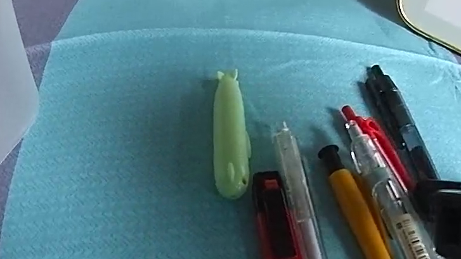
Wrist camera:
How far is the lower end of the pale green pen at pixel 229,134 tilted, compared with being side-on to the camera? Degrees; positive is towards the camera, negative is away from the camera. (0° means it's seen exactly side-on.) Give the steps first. Ends: lower 233,199; upper 227,70
Axis, upper to lower (right, down, forward): x=0.05, y=0.75, z=-0.66
Result: 42
